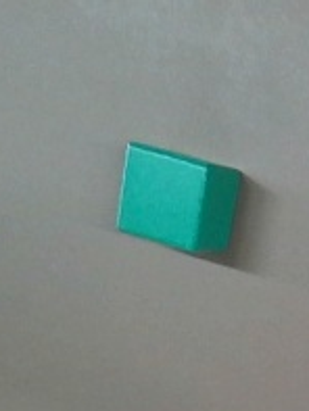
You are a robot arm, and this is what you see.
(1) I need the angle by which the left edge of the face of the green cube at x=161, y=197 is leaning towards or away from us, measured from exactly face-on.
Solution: 26° away
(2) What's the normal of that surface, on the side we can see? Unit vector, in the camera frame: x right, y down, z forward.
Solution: [-0.45, -0.01, -0.89]
